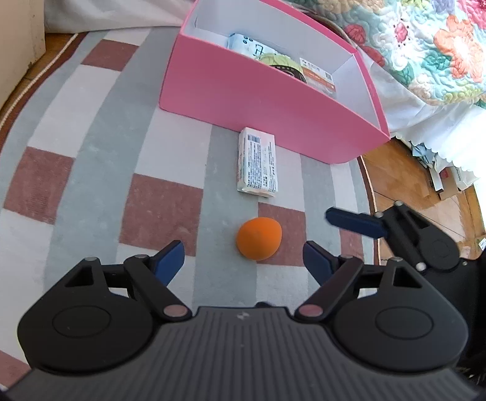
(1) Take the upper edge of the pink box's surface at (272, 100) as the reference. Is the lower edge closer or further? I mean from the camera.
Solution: Further
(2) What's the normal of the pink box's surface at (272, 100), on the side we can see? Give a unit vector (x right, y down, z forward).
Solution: (-0.07, 0.95, -0.30)
